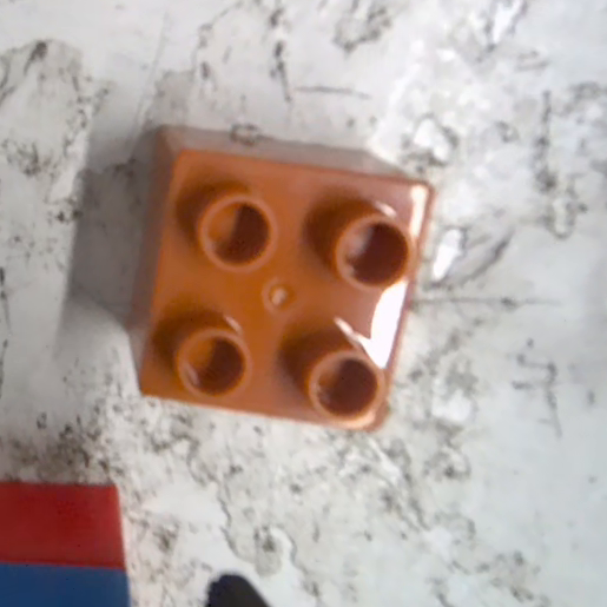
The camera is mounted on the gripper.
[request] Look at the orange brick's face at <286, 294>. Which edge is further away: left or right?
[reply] Right.
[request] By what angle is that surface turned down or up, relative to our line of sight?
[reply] Down by 20°.
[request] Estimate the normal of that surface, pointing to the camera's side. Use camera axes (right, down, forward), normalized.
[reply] x=0.29, y=0.34, z=-0.90
